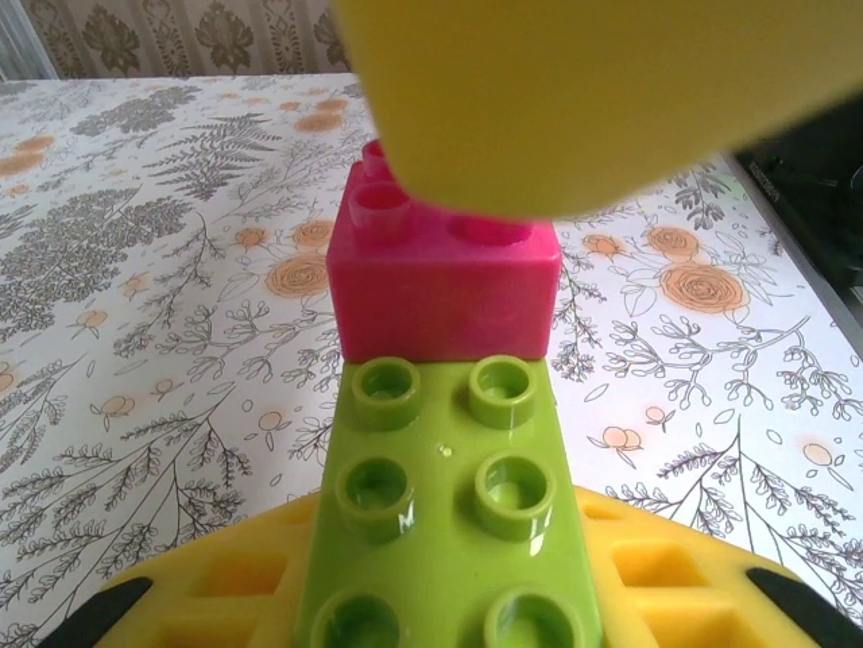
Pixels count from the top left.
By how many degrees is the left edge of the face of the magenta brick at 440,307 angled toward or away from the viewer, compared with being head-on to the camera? 0°
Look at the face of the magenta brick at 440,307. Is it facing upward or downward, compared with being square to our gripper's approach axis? downward
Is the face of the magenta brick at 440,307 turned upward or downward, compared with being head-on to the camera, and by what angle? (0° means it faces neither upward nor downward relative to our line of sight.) 36° downward
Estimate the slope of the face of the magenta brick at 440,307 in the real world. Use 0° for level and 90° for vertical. 86°
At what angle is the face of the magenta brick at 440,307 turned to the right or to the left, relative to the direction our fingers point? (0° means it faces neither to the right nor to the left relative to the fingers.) 0°
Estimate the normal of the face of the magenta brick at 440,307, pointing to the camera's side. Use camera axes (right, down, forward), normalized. x=-0.01, y=0.62, z=-0.79
